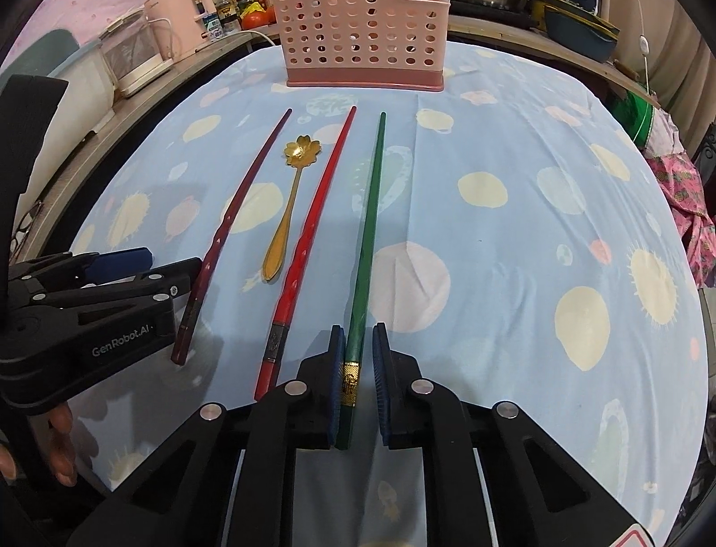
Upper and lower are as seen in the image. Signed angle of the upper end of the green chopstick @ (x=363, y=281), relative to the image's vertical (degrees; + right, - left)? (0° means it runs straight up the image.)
7

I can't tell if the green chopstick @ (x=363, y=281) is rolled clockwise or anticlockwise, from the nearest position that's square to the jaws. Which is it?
Clockwise.

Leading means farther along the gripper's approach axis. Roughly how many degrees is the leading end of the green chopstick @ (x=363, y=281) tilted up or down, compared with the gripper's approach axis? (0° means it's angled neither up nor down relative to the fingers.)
Up by 45 degrees.

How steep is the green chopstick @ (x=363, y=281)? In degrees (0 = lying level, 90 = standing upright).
1 degree.

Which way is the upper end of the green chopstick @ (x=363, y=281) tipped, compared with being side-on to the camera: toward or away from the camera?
Away from the camera.

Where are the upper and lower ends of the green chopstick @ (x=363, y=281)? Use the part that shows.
(x=383, y=112) and (x=341, y=449)

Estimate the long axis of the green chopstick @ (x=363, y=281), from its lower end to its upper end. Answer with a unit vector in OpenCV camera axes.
(0.12, -0.87, 0.47)

